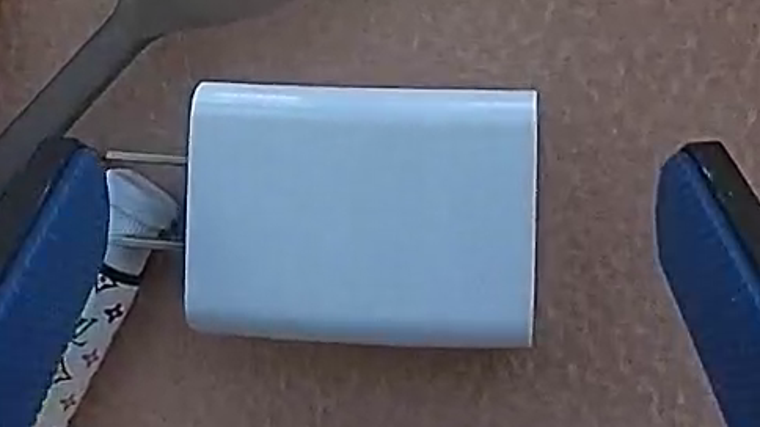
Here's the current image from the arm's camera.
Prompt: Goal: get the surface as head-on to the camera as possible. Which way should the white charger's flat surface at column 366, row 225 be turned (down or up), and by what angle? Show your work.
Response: Normal (right, down, forward): (-0.15, 0.06, -0.99)
Result: turn it 4° up

